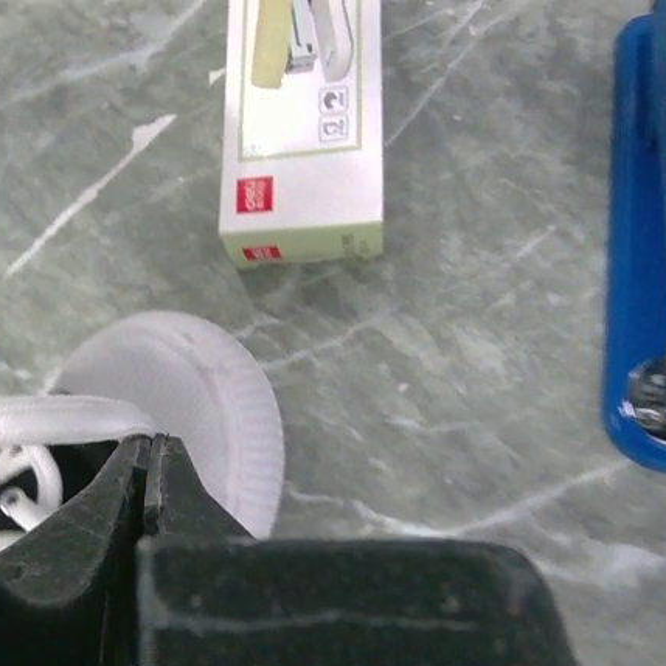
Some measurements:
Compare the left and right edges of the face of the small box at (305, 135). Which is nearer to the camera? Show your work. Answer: Normal (right, down, forward): (-0.10, -0.22, -0.97)
Result: The right edge.
